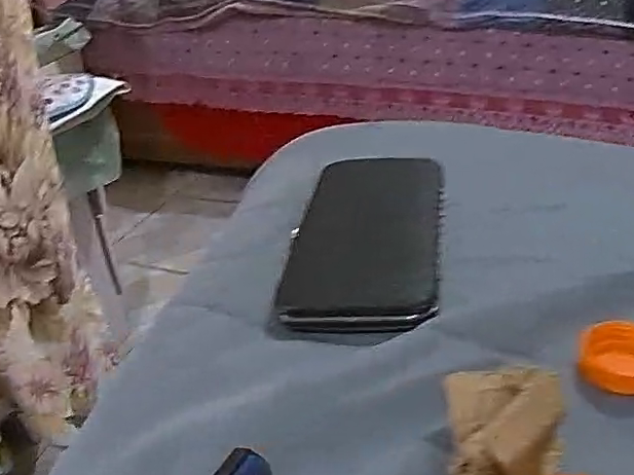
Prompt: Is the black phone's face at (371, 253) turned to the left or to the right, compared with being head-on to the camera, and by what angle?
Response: 9 degrees to the left

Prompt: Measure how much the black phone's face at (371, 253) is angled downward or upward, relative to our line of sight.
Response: 55 degrees upward

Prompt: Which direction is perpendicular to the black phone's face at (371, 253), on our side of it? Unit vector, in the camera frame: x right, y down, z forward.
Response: (-0.13, -0.83, -0.55)

